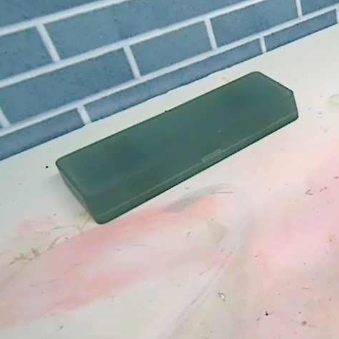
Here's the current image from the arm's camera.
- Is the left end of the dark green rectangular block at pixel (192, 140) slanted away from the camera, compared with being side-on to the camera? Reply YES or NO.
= NO
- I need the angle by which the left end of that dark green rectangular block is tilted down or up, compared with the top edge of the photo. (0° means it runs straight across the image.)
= Down by 28 degrees.
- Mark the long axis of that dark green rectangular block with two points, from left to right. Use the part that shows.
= (77, 201) and (290, 89)
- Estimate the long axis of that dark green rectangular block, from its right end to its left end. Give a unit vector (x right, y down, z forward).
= (-0.85, 0.48, -0.22)
